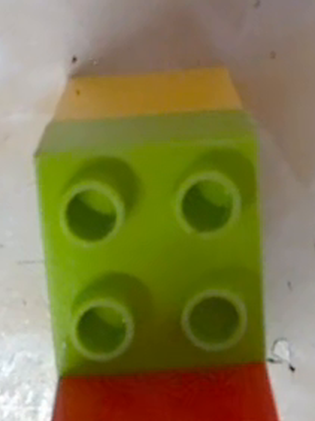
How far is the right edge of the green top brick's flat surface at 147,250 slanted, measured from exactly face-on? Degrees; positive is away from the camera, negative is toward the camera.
-2
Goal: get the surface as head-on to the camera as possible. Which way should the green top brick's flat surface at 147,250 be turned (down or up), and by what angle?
turn it up by 15 degrees
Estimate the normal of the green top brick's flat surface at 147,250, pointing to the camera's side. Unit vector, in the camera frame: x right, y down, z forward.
x=-0.02, y=0.22, z=-0.98
